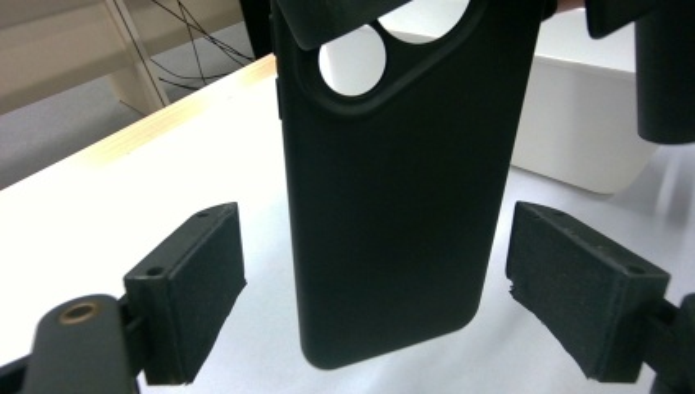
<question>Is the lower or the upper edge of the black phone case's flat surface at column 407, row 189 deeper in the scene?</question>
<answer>lower</answer>
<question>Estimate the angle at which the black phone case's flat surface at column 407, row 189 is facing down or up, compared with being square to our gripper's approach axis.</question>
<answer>8° down</answer>
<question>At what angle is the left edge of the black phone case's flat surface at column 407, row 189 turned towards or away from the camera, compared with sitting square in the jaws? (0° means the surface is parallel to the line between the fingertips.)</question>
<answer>18° towards</answer>
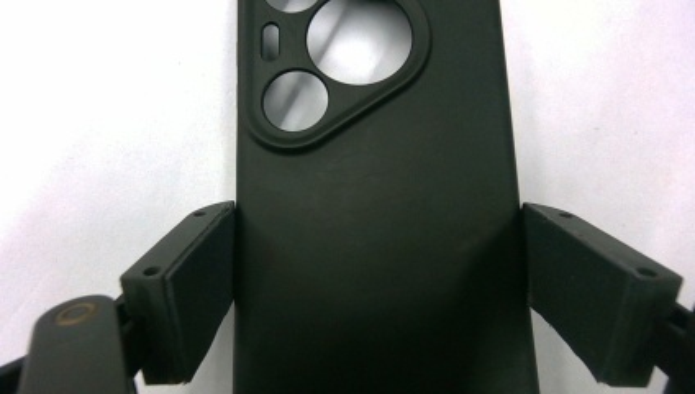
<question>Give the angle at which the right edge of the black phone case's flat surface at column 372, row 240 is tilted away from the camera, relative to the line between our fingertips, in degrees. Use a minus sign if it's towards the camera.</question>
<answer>-1</answer>
